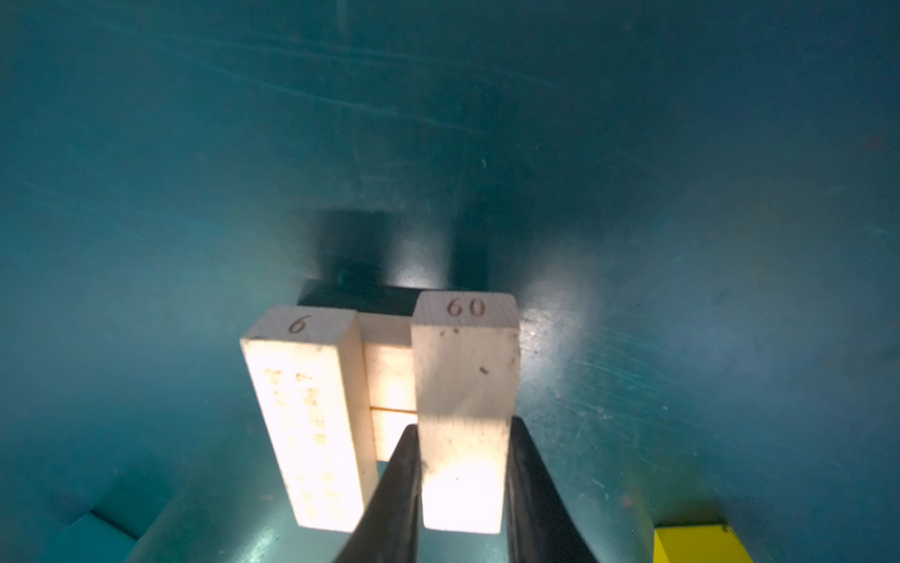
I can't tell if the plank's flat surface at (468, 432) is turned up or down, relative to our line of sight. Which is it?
Down.

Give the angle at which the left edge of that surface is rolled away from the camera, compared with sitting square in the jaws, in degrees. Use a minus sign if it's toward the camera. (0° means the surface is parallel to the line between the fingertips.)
4

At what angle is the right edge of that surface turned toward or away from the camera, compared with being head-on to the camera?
2 degrees toward.

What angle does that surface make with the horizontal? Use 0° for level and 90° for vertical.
1 degree.

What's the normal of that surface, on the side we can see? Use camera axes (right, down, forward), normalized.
x=-0.07, y=0.47, z=-0.88

